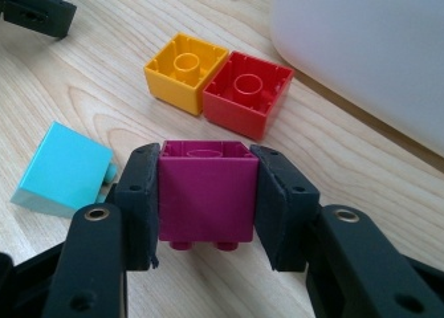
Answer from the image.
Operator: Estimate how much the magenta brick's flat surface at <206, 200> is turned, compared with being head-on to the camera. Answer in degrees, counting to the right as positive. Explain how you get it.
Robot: Normal (right, down, forward): (0.12, 0.17, -0.98)
Result: 4
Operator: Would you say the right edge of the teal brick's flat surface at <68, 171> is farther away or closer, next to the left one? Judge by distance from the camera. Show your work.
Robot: Normal (right, down, forward): (0.65, -0.25, -0.71)
Result: farther away
